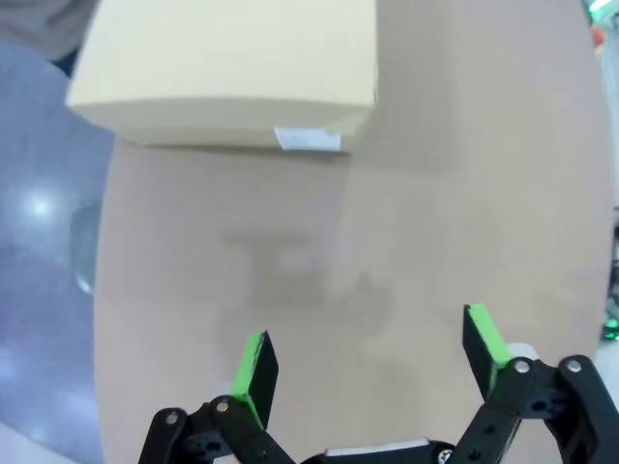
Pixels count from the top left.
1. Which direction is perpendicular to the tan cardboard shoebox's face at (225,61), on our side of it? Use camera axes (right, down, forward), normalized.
(0.03, -0.06, -1.00)
